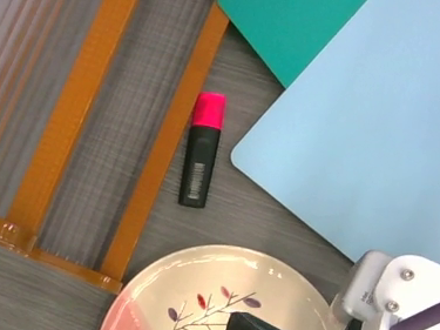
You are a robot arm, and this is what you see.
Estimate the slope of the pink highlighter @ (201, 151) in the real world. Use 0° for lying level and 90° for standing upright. 0°
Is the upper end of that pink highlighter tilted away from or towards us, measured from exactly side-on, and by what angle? 19° away
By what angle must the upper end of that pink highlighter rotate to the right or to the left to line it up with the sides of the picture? turn it 11° left
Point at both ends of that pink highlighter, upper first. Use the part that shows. (213, 91) and (191, 207)
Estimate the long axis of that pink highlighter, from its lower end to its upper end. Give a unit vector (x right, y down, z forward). [0.16, -0.94, 0.31]
